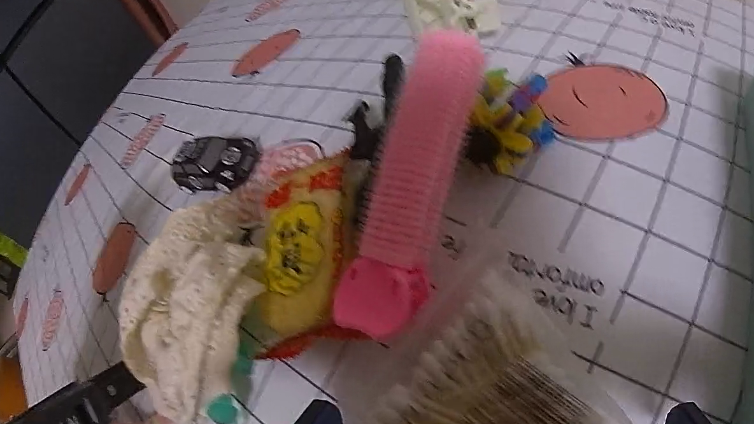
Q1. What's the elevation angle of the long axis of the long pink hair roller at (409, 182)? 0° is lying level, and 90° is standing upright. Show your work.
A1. Ends: upper (461, 30); lower (371, 339)
Axis, lower to upper (right, down, forward): (0.25, -0.97, 0.00)
Up: (-0.38, -0.52, -0.77)
Result: 24 degrees

